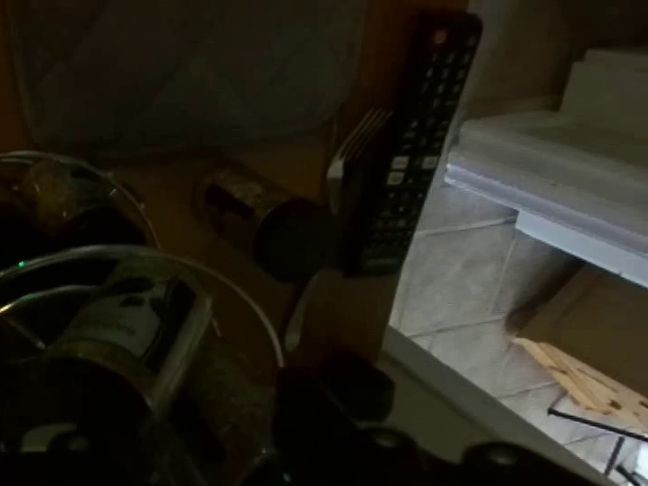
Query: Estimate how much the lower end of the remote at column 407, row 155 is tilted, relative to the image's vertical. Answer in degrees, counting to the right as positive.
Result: -19
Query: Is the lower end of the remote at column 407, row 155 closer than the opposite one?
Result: No
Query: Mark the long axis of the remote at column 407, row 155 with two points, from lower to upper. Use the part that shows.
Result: column 365, row 280 and column 455, row 12
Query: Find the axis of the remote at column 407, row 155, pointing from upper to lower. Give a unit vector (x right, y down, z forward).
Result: x=-0.23, y=0.91, z=0.33
